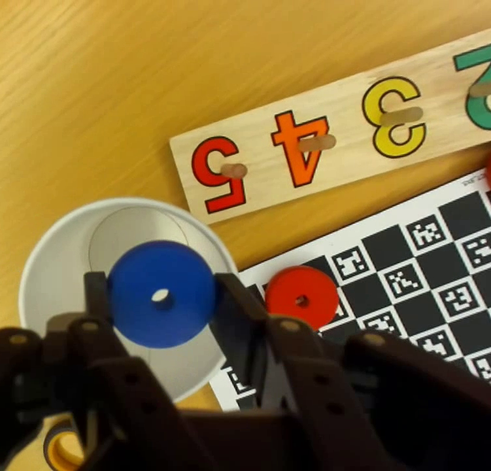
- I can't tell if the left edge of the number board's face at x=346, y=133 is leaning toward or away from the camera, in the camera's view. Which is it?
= Toward the camera.
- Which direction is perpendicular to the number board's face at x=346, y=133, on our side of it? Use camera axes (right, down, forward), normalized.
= x=0.15, y=0.18, z=-0.97
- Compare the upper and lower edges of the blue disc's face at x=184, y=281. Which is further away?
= The lower edge.
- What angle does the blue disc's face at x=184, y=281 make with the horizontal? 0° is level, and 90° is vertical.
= 7 degrees.
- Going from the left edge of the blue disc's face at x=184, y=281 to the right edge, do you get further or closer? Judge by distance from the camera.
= Further.
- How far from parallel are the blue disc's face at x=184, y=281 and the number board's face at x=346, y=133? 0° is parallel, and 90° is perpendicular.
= 7 degrees.
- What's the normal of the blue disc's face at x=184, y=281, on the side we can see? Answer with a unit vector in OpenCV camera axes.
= x=0.26, y=0.14, z=-0.96
